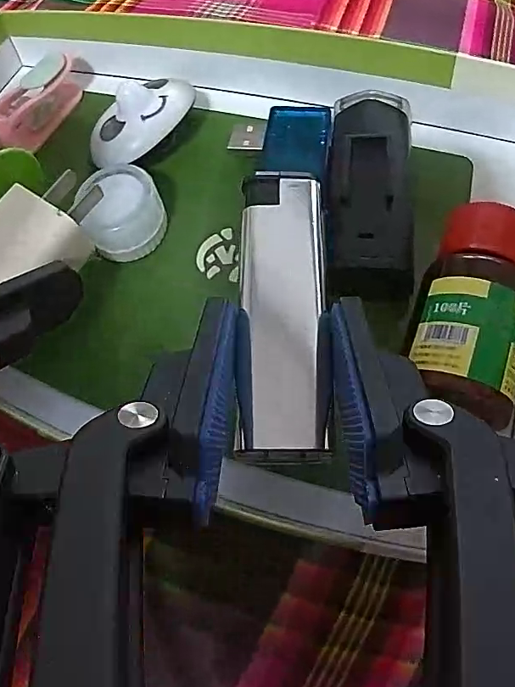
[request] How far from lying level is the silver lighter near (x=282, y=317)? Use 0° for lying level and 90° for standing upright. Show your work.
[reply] Ends: upper (x=280, y=171); lower (x=284, y=462)
Axis, lower to upper (right, down, forward): (0.01, -0.96, 0.29)
Up: (-0.11, -0.36, -0.93)
Result: 4°.
